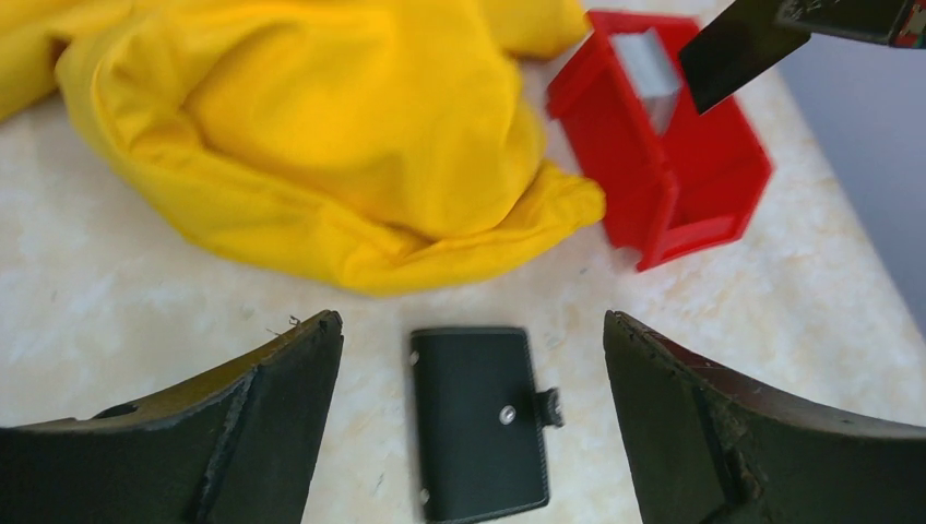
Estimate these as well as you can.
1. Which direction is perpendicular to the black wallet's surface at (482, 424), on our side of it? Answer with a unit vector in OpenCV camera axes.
[0.40, -0.32, -0.86]
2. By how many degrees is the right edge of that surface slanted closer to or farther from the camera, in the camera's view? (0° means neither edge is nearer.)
Farther from the camera by 26°
